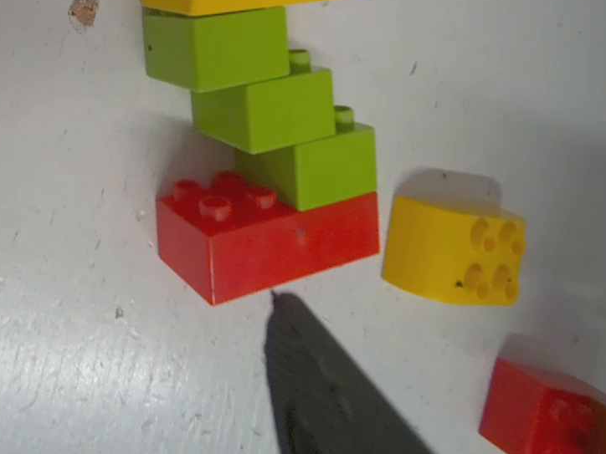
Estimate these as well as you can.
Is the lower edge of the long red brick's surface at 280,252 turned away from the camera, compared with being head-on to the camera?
Yep
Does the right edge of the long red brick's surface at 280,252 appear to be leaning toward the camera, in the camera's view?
Nope
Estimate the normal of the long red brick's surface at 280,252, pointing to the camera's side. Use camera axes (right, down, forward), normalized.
[0.64, 0.35, -0.68]
